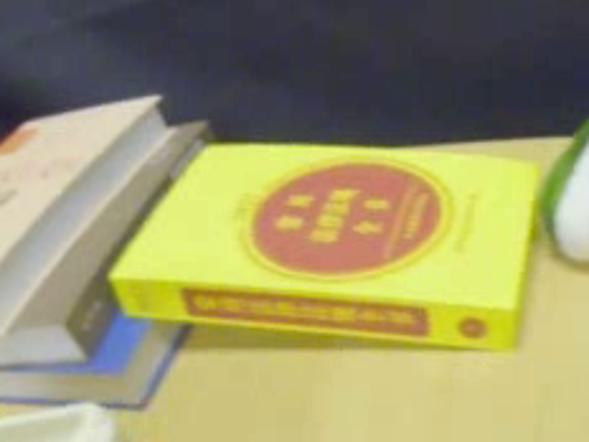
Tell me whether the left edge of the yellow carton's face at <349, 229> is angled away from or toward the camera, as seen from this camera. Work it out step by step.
Normal (right, down, forward): x=-0.16, y=-0.78, z=-0.61
Result: away from the camera
